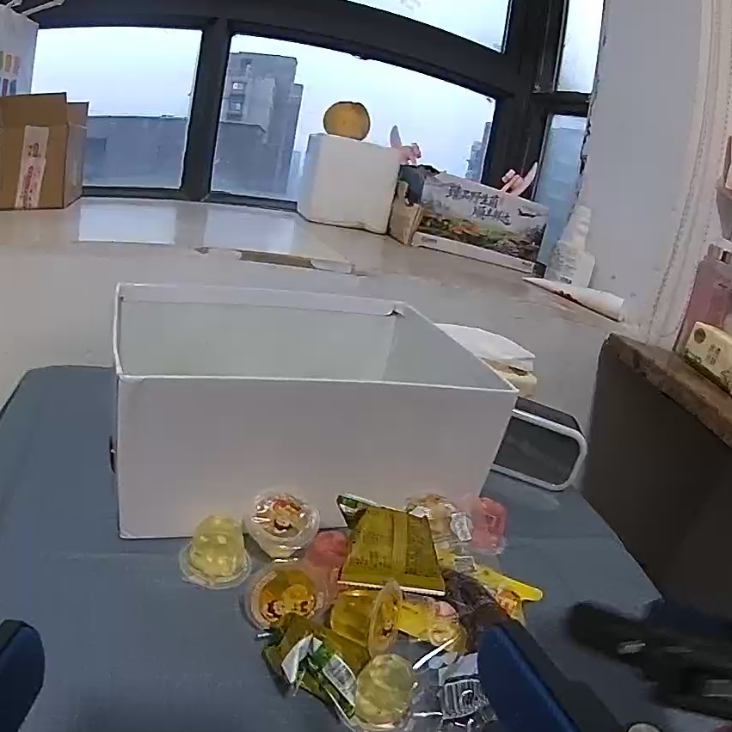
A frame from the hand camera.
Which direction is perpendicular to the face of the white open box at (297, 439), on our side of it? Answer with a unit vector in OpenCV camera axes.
x=0.39, y=0.42, z=-0.82

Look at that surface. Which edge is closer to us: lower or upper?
upper

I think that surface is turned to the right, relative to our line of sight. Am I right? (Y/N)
Y

